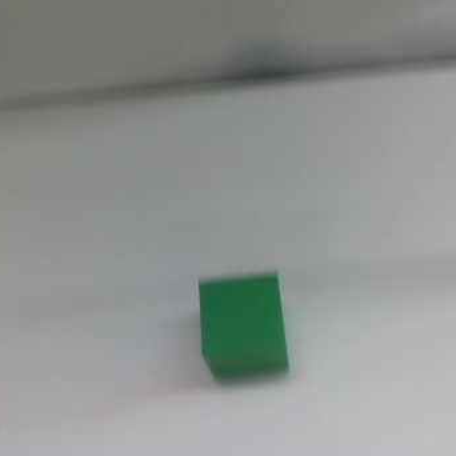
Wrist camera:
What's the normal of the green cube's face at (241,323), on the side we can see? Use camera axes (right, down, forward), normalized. [-0.11, -0.47, -0.87]
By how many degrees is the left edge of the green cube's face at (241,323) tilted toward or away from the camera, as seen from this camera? away by 6°
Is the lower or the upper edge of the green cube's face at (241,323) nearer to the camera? lower
